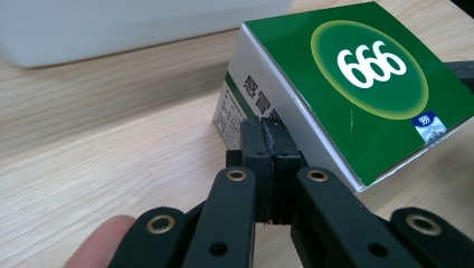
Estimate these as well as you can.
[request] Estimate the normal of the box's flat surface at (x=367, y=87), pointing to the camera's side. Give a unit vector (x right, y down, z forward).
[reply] [0.17, -0.44, -0.88]
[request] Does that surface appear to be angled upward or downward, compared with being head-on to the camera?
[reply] Up
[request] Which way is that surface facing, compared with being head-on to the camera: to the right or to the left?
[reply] Right
